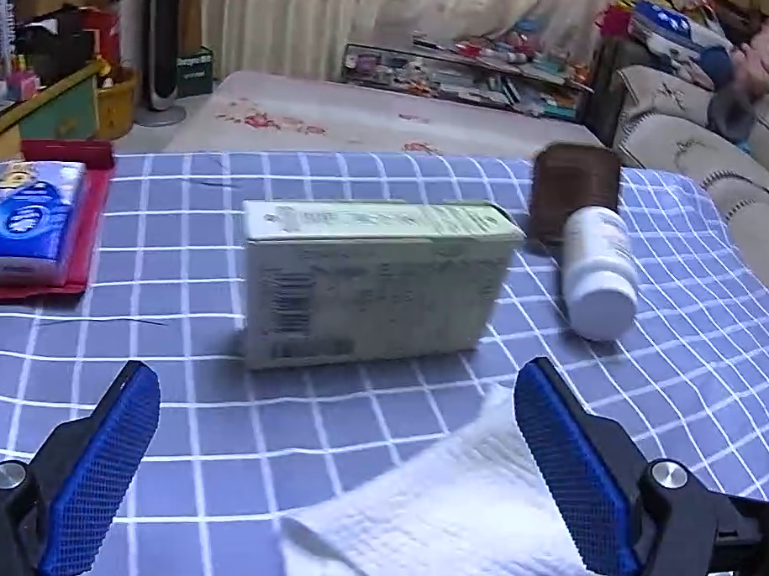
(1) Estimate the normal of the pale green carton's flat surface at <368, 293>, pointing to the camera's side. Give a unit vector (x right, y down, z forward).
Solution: x=0.27, y=0.62, z=-0.73
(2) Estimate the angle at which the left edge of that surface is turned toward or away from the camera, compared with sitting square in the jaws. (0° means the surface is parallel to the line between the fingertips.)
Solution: toward by 11 degrees
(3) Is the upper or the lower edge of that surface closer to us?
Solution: upper
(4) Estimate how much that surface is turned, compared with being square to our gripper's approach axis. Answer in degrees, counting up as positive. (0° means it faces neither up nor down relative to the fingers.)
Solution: -18
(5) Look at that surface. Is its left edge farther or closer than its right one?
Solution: closer
